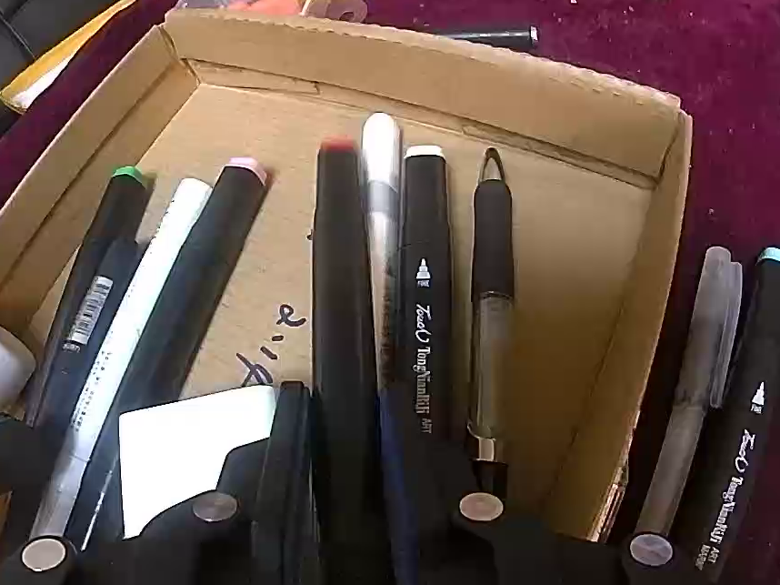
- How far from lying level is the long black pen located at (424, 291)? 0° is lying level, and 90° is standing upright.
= 2 degrees
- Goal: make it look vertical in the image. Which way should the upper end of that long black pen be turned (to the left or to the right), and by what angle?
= 0 degrees
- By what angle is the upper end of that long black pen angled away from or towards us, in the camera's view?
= away from us by 29 degrees
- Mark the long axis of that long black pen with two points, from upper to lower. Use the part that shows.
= (422, 145) and (423, 436)
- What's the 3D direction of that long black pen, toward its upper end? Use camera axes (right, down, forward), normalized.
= (0.02, -0.90, 0.44)
